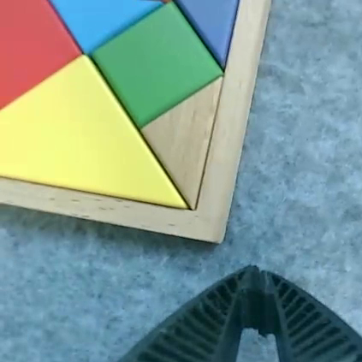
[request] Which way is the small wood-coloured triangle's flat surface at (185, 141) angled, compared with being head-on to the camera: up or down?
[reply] up
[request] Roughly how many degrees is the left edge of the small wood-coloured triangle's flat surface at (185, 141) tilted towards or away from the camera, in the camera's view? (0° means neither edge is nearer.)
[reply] 15 degrees away
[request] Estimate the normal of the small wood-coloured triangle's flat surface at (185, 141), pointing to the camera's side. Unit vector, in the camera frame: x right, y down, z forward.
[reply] (-0.27, -0.17, -0.95)
